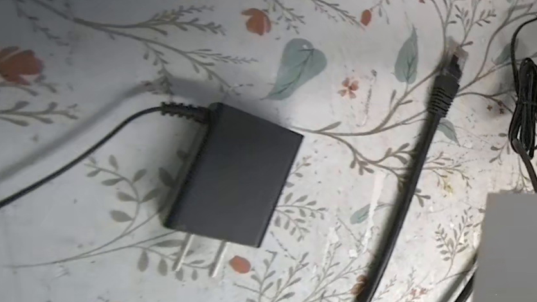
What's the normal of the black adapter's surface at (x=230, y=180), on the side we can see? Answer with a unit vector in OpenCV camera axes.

(0.23, 0.04, -0.97)

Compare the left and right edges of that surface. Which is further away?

Right

